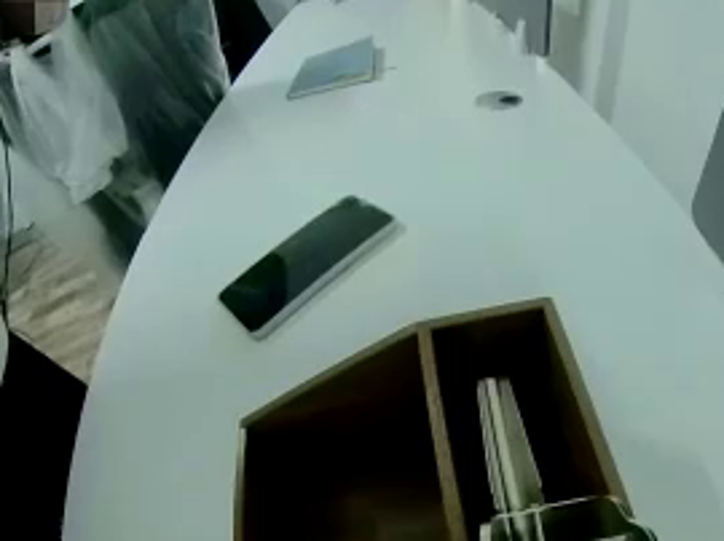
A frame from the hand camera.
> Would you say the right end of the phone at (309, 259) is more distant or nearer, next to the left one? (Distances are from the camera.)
More distant.
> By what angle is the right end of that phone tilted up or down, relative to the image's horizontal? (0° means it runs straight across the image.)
Up by 37°.
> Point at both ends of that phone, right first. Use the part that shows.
(384, 205) and (236, 319)
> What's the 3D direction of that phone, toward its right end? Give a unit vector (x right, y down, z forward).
x=0.75, y=-0.60, z=0.27
